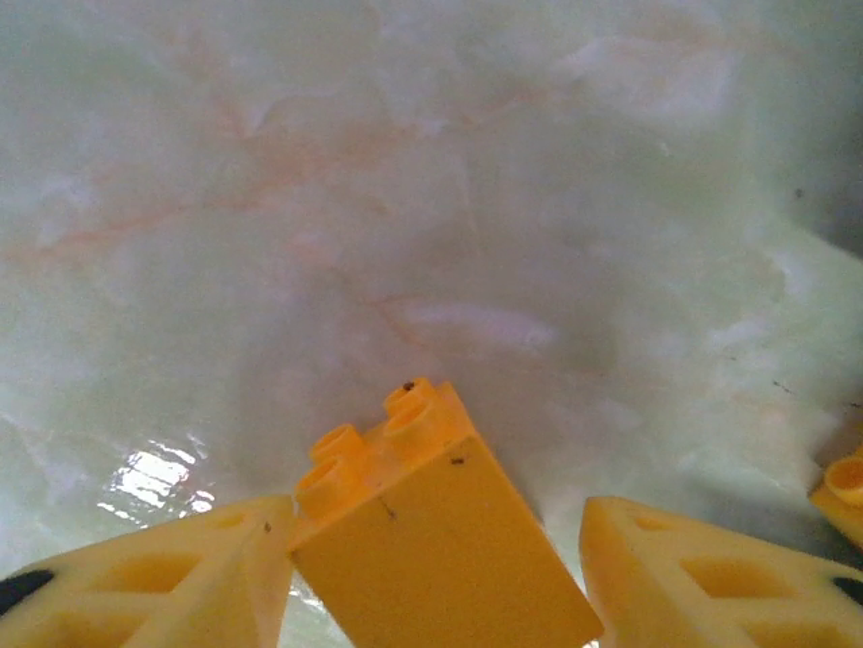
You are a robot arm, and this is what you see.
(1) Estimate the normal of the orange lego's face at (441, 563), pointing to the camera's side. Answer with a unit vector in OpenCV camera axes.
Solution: [0.07, 0.10, -0.99]
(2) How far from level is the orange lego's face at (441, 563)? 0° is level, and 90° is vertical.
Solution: 1 deg
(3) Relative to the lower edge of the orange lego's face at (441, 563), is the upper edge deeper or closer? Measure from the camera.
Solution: closer
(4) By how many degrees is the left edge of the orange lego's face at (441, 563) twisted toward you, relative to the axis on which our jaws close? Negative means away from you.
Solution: 5
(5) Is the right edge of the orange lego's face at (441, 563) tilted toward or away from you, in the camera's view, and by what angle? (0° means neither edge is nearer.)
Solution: 6 deg away
